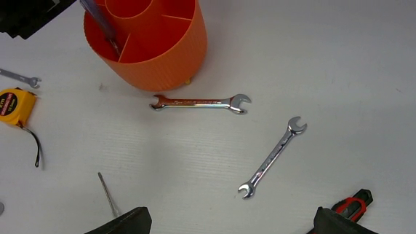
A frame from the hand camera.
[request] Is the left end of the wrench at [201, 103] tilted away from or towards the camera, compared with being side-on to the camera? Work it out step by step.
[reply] Ends: left [150, 103]; right [251, 104]
Axis, right to left (right, down, forward): x=-0.97, y=-0.02, z=0.23
Result: Away.
